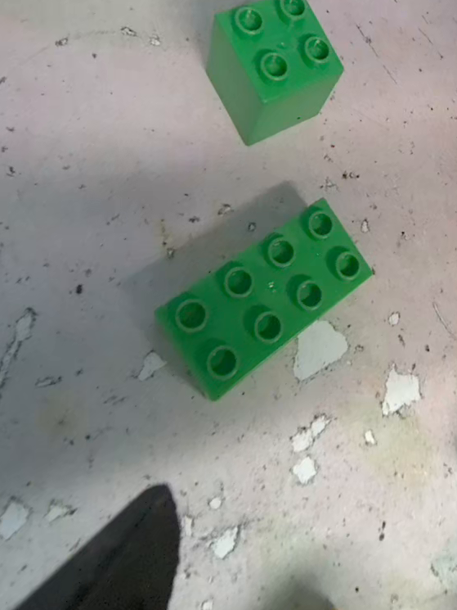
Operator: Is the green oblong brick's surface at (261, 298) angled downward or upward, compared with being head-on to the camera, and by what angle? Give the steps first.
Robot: Normal (right, down, forward): [0.10, -0.09, -0.99]
Result: up by 6 deg
